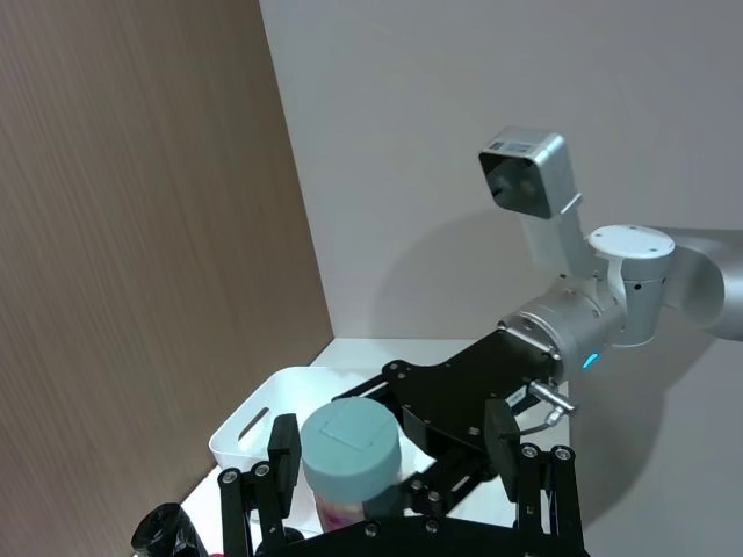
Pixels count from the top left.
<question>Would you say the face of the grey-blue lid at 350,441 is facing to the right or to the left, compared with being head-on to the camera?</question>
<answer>to the left</answer>
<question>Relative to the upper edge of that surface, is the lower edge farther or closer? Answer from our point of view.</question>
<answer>closer</answer>
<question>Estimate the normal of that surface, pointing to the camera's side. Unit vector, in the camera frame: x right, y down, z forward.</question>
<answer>(-0.12, -0.88, -0.46)</answer>
